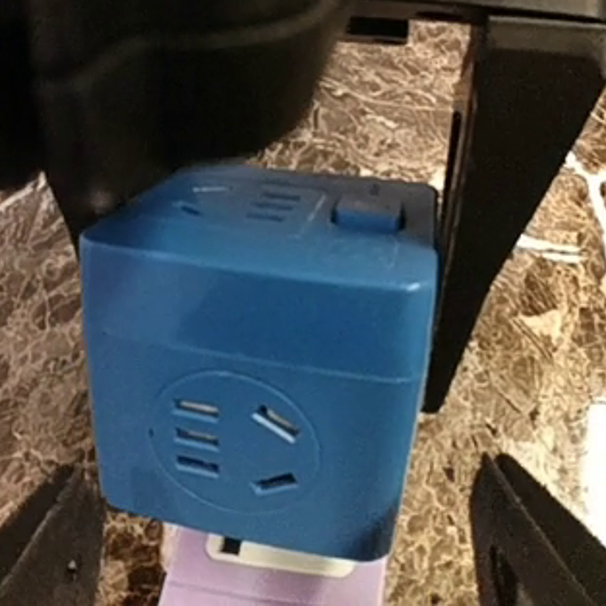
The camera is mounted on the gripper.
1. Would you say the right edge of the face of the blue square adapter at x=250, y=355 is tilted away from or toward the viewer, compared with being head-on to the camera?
toward
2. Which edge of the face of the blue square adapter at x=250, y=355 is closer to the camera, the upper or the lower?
upper
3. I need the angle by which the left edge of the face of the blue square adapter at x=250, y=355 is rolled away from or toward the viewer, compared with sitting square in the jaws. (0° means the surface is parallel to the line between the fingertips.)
13 deg away
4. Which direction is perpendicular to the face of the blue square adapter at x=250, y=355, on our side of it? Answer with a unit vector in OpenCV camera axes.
(-0.19, 0.41, -0.89)
